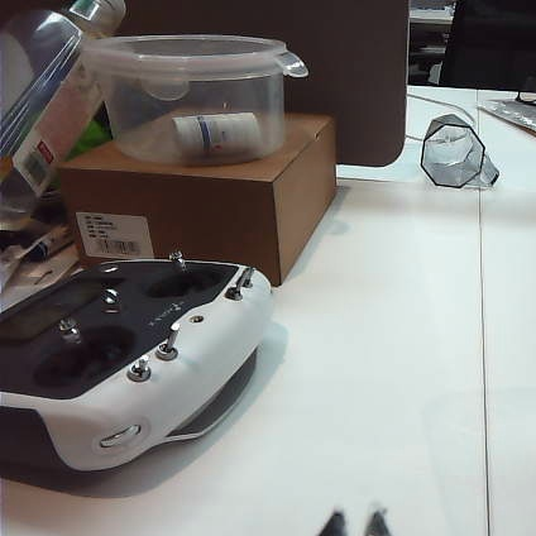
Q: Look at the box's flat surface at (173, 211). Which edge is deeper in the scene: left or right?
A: Left
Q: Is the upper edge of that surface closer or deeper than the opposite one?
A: Closer
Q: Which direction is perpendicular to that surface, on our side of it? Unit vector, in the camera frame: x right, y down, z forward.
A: x=-0.30, y=0.44, z=-0.85
